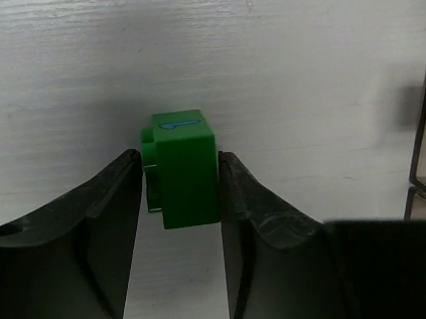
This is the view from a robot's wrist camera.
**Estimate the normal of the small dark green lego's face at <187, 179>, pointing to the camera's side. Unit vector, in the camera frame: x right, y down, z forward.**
[0.17, 0.37, -0.91]

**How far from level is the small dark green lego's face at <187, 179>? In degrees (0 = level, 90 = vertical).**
1°

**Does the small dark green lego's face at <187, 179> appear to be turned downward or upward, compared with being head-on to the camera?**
down

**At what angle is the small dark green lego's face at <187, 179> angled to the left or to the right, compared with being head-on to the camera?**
right by 7°

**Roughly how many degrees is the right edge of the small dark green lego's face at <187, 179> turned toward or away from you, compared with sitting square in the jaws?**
away by 7°

